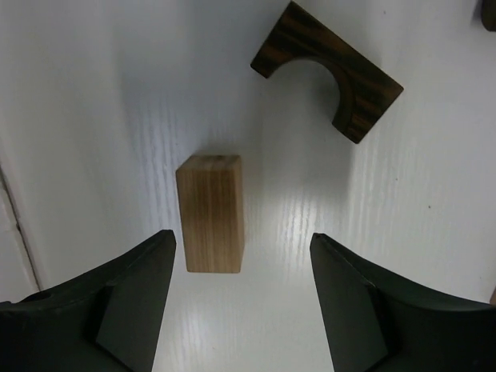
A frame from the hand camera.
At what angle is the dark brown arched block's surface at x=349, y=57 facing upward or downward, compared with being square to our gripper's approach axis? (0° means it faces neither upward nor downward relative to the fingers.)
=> 27 degrees upward
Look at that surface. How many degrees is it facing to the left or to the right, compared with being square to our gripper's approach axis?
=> 7 degrees to the left
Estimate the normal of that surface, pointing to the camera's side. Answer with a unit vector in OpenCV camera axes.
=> (-0.09, 0.35, -0.93)
